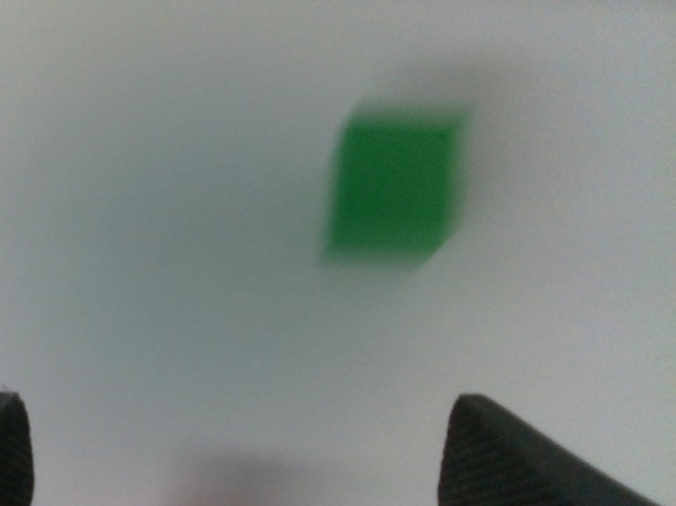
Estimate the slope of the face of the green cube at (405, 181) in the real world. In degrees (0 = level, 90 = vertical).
6 degrees.
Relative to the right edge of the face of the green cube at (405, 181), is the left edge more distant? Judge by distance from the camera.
No.
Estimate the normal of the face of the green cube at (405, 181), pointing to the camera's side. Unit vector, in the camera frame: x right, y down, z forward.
[0.10, -0.05, -0.99]
